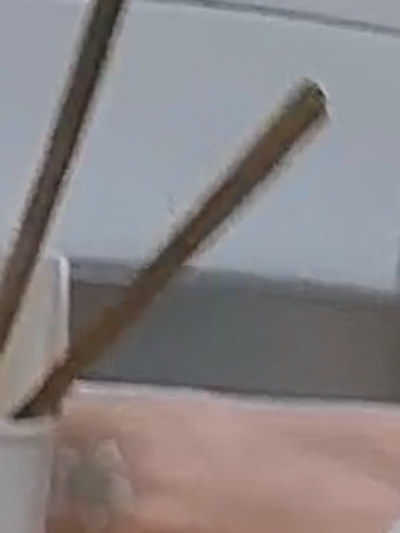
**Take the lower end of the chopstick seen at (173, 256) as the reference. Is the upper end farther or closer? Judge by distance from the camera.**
Closer.

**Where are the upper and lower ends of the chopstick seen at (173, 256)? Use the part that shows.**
(323, 92) and (21, 423)

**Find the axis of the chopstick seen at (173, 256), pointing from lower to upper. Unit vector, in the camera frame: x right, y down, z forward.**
x=0.63, y=-0.66, z=-0.41

